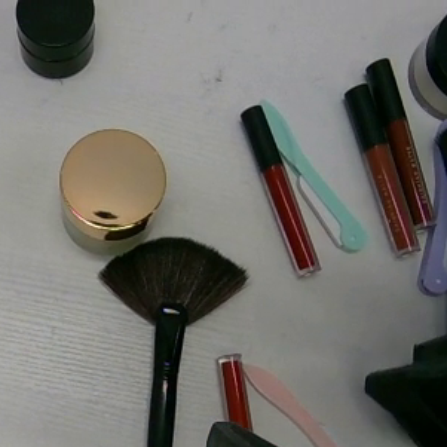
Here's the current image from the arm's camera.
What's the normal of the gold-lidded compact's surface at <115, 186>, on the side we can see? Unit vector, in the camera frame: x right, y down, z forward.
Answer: x=0.22, y=-0.30, z=-0.93
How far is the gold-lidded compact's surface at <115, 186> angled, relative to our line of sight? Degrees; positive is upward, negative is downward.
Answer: 21
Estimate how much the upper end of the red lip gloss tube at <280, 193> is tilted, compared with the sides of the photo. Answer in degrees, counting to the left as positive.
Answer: 20
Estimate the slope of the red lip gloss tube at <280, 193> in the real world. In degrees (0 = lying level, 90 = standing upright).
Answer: 2°
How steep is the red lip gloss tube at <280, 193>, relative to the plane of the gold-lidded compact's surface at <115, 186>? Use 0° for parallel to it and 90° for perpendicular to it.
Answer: 1°
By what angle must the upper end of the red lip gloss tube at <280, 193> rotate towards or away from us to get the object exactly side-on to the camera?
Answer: Turn it towards us by 14°
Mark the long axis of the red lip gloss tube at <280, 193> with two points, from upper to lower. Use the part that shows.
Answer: <249, 108> and <310, 274>
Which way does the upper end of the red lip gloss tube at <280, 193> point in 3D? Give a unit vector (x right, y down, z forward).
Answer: x=-0.34, y=-0.91, z=0.23
